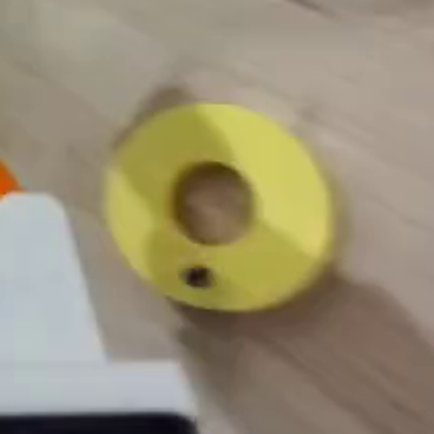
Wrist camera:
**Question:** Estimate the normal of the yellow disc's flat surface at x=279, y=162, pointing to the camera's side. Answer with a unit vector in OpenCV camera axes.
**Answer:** (-0.23, -0.17, -0.96)

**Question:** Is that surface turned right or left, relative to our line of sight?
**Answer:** Left

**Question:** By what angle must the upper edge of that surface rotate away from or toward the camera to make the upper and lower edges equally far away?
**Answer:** Turn it 13 deg toward the camera

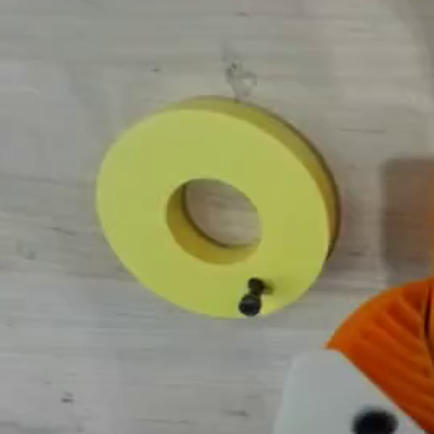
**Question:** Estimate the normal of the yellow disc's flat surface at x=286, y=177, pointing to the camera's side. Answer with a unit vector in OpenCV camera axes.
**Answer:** (-0.34, 0.43, -0.84)

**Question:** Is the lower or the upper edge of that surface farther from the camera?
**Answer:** The lower edge

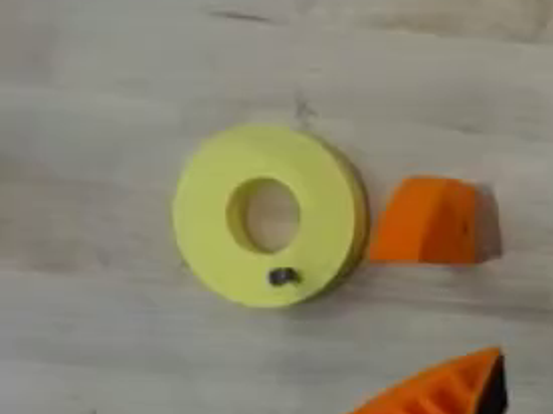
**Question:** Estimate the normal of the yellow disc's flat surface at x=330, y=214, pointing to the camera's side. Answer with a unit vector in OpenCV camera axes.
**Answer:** (-0.48, -0.07, -0.88)

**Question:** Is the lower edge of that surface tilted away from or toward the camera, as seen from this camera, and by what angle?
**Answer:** 4 deg toward the camera

